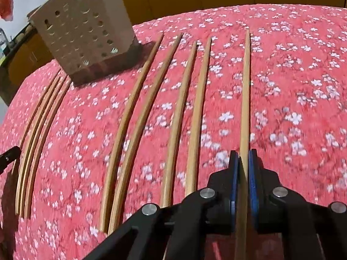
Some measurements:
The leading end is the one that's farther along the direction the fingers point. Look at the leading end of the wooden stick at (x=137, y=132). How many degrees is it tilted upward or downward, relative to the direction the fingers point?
37° up

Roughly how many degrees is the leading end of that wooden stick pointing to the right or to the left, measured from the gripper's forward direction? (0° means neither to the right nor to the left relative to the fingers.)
1° right

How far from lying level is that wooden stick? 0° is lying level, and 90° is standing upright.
0°

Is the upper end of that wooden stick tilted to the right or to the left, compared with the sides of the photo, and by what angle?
19° right

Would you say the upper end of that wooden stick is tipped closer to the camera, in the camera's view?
No

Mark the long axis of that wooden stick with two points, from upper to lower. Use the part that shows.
(x=182, y=33) and (x=113, y=235)

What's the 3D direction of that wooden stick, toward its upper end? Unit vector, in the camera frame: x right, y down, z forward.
x=0.23, y=-0.84, z=0.48

